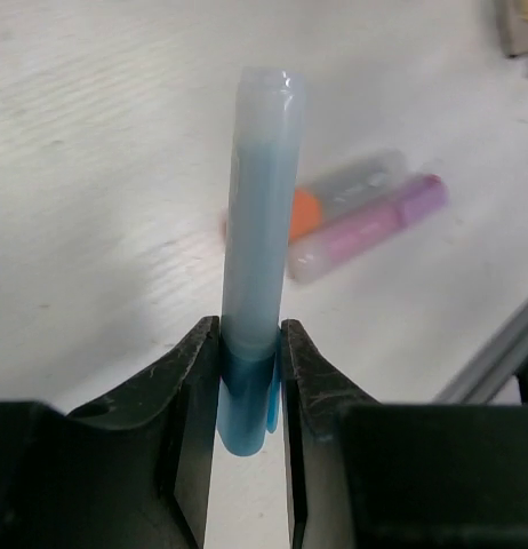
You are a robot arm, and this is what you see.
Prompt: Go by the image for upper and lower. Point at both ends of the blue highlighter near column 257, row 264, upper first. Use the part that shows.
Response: column 270, row 68 and column 244, row 456

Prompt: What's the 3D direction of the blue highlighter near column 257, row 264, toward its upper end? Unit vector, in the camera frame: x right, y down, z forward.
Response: x=0.07, y=-0.93, z=-0.37

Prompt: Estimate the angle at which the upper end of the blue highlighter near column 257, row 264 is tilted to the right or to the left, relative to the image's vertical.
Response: right by 4°

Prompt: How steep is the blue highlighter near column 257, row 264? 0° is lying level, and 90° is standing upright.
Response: 17°

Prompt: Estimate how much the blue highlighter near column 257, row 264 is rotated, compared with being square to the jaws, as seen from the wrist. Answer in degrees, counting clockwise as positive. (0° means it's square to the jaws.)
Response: 5

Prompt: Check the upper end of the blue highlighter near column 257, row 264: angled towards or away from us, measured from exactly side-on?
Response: towards

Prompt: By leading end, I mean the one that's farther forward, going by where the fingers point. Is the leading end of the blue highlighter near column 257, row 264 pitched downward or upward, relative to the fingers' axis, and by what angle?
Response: up by 61°

